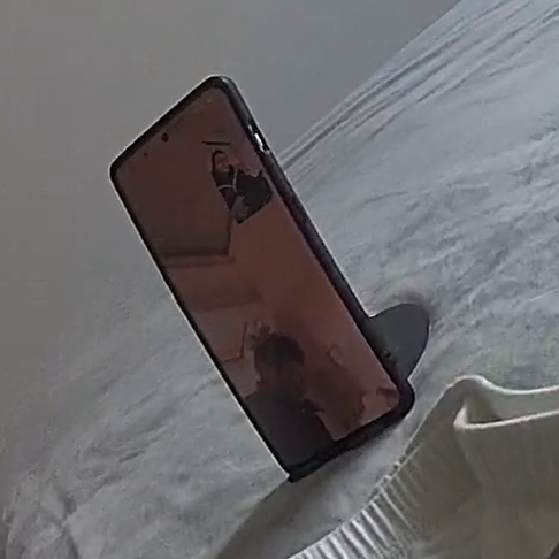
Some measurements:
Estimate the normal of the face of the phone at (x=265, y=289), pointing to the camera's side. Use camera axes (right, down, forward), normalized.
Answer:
(-0.44, 0.22, -0.87)
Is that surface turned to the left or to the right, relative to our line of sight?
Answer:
Left
